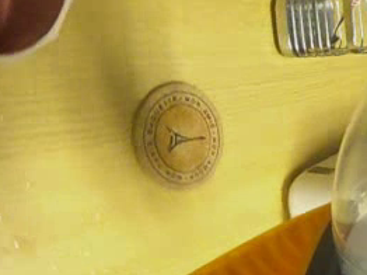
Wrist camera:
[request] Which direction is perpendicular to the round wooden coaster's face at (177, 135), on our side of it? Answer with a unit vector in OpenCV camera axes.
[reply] (0.71, 0.02, -0.70)
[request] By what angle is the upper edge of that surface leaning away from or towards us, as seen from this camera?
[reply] towards by 2 degrees
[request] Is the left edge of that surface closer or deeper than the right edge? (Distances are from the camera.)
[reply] closer
